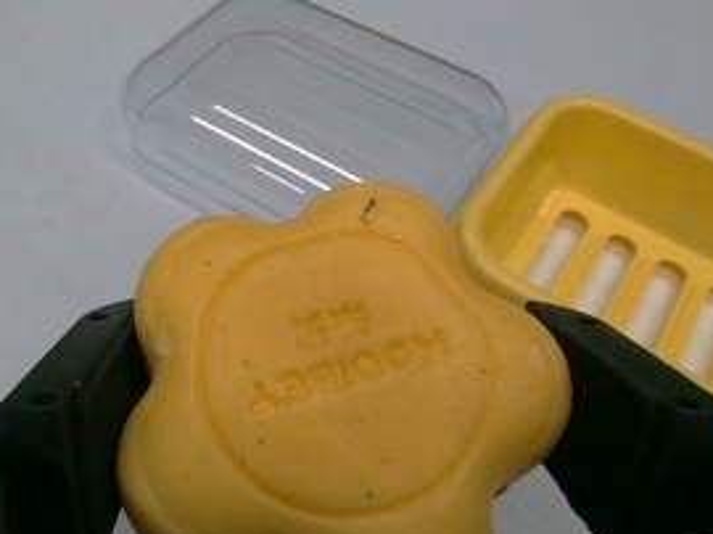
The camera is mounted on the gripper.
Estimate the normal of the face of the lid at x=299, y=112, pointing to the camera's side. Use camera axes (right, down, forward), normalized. x=0.13, y=-0.56, z=-0.82
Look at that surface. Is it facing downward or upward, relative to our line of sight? up
